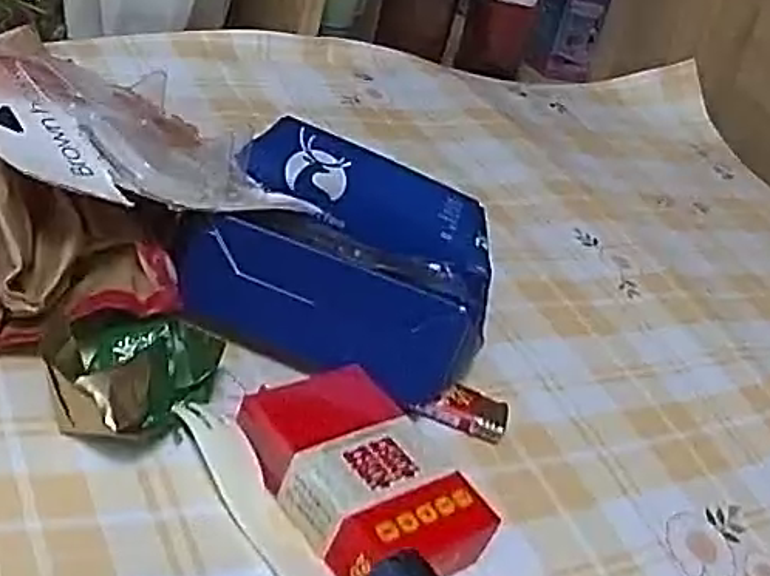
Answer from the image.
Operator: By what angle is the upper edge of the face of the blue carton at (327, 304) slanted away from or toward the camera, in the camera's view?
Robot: 16 deg toward the camera
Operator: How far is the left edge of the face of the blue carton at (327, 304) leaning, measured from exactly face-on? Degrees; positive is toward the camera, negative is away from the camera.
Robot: -7
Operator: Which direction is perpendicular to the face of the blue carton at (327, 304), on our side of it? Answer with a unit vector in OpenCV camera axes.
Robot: x=-0.06, y=0.26, z=-0.96
